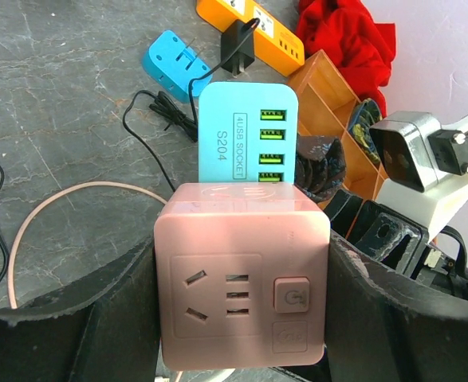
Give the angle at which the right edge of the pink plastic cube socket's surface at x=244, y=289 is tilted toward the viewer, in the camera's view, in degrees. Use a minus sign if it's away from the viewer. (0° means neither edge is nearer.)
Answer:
-2
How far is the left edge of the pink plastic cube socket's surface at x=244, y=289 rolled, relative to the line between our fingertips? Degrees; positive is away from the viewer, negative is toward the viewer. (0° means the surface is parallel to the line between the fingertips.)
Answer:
-2
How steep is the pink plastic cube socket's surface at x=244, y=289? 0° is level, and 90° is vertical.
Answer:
49°.
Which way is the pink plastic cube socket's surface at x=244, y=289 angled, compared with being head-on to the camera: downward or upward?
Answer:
Downward.
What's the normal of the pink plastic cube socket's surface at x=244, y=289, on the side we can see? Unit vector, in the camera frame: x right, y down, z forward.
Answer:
[0.00, 0.21, -0.98]
